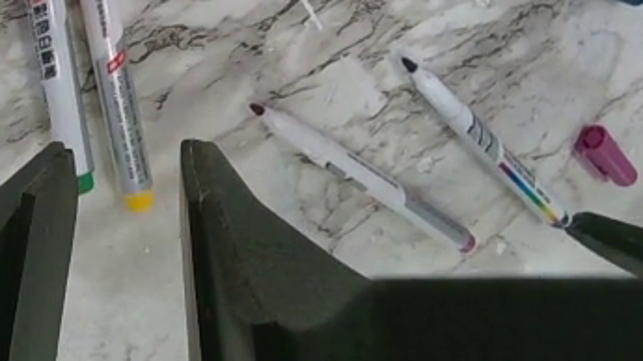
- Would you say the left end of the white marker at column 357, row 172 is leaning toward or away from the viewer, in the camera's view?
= toward
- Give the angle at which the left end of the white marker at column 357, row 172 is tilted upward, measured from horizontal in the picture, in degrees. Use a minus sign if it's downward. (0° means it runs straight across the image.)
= 33
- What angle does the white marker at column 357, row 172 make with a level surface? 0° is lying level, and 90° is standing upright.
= 1 degree
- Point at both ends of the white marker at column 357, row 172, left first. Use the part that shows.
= column 251, row 103 and column 473, row 248
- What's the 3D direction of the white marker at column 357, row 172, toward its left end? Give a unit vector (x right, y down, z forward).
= (-0.61, -0.38, -0.70)
